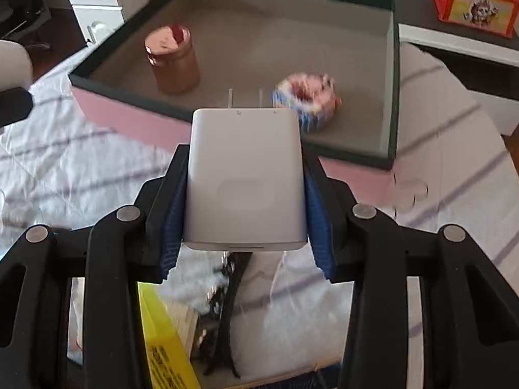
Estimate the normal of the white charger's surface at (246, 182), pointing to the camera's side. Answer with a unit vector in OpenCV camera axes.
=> [0.03, -0.29, -0.96]
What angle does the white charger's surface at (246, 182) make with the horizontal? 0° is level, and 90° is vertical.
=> 11°.
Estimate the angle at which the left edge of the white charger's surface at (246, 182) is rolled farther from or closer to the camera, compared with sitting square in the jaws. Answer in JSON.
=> {"direction": "farther", "degrees": 1}
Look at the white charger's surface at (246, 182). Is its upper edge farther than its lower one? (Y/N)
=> Y
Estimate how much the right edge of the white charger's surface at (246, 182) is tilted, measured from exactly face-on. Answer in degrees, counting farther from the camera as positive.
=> 0
